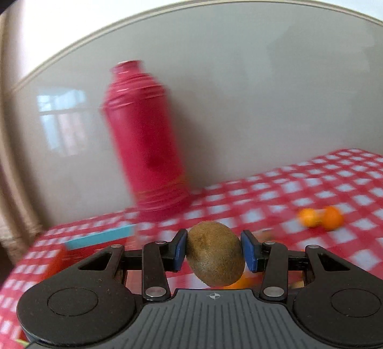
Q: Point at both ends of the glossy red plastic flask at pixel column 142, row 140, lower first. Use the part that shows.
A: column 170, row 217 and column 122, row 62
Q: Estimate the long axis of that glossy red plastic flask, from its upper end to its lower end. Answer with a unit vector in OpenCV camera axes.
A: (0.27, 0.92, 0.29)
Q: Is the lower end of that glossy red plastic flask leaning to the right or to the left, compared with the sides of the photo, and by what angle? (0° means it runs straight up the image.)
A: Right by 17 degrees
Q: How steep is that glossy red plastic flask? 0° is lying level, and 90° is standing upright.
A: 88 degrees
